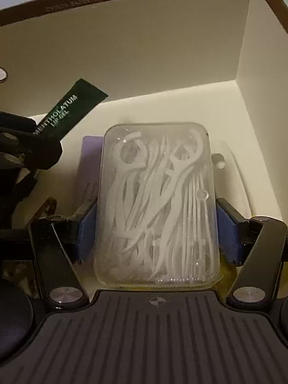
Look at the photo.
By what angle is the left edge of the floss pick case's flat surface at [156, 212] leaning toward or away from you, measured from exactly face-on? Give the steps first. Normal (right, down, forward): x=-0.10, y=-0.35, z=-0.93
Result: 4° away
